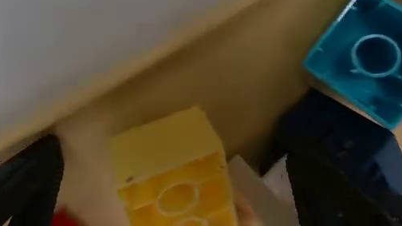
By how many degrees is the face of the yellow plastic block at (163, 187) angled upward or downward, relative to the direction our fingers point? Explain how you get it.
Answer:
Normal (right, down, forward): x=0.21, y=0.55, z=-0.81
Fingers: x=-0.07, y=-0.64, z=0.77
Result: 6 degrees upward
